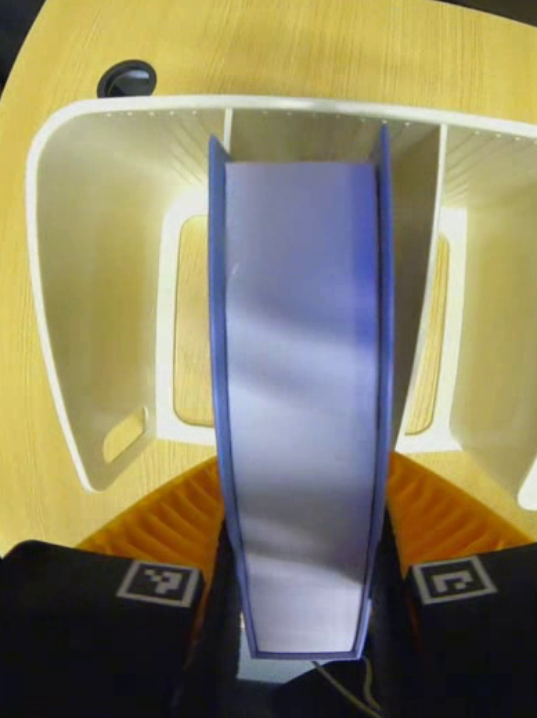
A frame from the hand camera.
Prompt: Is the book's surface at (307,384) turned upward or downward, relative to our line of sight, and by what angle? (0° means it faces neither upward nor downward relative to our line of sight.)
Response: down by 17 degrees

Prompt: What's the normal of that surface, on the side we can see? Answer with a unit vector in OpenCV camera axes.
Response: (-0.08, 0.22, -0.97)

